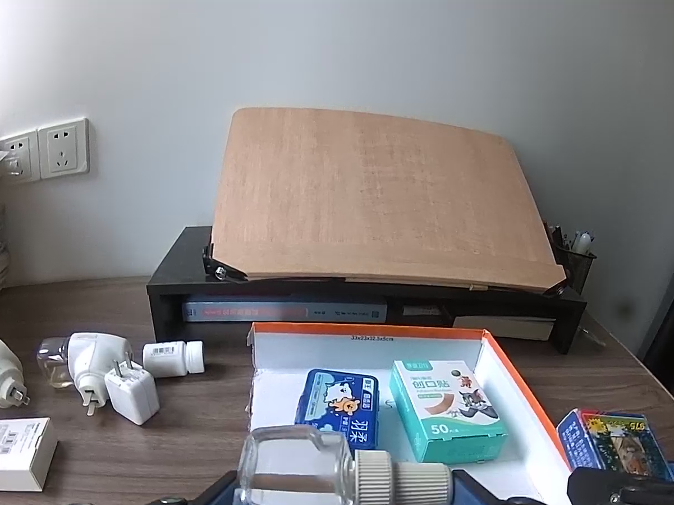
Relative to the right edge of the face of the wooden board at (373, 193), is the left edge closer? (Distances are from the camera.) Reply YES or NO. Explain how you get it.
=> Normal (right, down, forward): [0.13, -0.57, -0.81]
Result: YES
